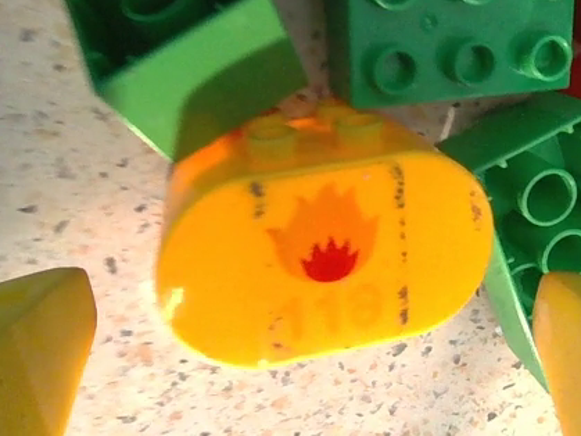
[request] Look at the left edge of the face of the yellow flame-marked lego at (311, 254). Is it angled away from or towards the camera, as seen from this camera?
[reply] Towards.
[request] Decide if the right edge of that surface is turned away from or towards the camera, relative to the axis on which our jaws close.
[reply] Away.
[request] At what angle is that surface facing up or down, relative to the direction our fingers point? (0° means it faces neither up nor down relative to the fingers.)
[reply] 15° up.
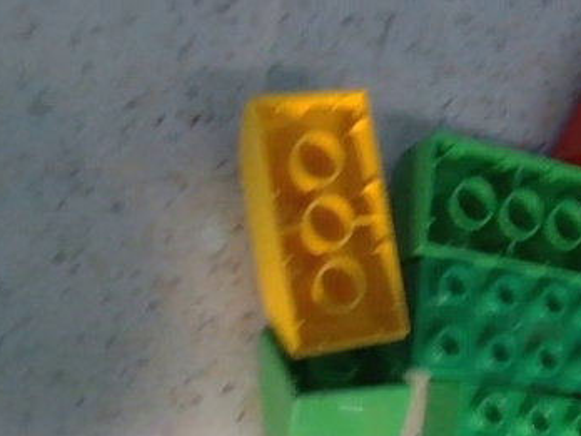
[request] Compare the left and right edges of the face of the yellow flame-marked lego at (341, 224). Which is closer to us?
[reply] Left.
